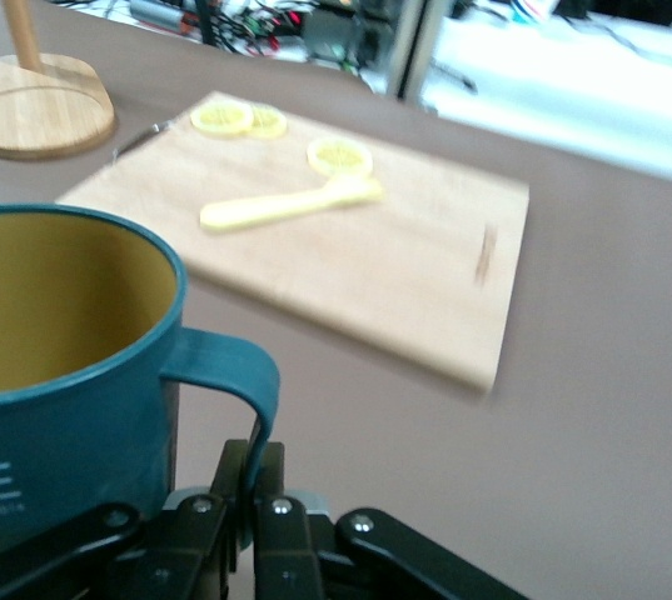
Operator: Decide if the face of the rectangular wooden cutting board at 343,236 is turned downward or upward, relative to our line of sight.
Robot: upward
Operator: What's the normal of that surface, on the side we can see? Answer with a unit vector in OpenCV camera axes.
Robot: x=0.17, y=-0.68, z=-0.71
